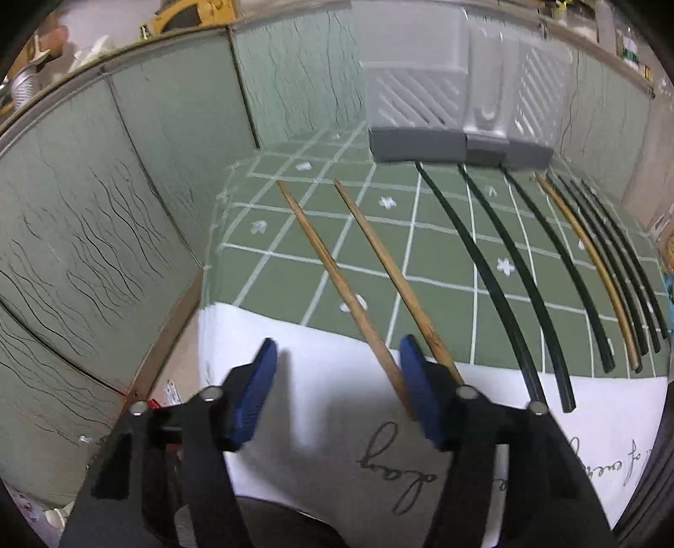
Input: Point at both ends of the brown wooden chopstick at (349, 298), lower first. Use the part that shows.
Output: (419, 417) and (279, 179)
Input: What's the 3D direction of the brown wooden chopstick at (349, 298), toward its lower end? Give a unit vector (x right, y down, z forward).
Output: [0.40, 0.68, -0.62]
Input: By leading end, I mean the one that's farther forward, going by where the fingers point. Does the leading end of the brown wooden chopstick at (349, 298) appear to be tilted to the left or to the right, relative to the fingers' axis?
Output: to the left
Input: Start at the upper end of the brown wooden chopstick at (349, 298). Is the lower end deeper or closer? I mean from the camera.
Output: closer
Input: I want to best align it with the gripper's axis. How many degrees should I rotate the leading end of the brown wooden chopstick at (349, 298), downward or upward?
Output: turn it 33 degrees downward
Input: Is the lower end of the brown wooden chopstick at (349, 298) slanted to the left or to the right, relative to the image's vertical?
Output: to the right
